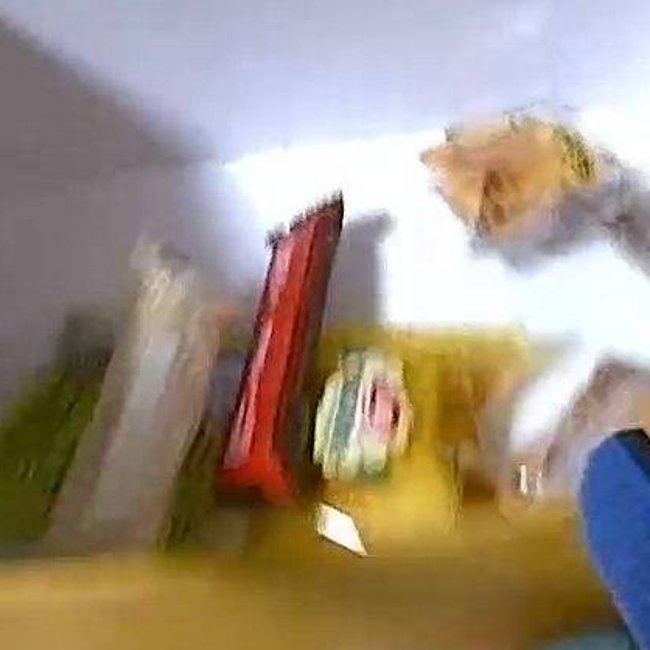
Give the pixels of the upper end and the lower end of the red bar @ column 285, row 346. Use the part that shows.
column 313, row 192 and column 254, row 500
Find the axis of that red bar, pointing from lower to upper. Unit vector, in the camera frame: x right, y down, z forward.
[0.11, -0.73, 0.67]
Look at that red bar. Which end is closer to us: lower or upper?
The lower end.
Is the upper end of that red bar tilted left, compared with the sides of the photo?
No.
